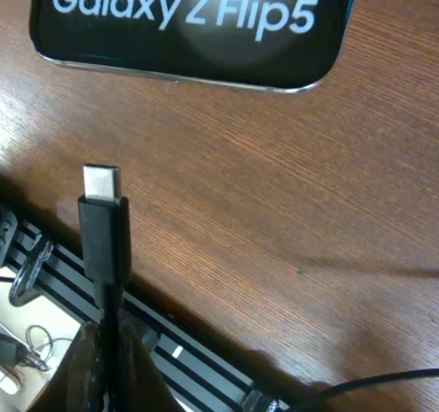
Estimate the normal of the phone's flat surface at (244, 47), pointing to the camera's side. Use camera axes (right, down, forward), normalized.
x=-0.06, y=0.15, z=-0.99
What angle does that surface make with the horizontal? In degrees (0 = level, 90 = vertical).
7°
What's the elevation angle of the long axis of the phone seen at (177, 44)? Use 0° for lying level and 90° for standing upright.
8°
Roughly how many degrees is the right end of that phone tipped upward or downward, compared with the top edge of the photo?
Down by 3°
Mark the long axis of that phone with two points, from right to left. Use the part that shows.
(339, 53) and (30, 37)
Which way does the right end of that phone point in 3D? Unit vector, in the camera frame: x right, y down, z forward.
x=0.99, y=0.17, z=-0.01
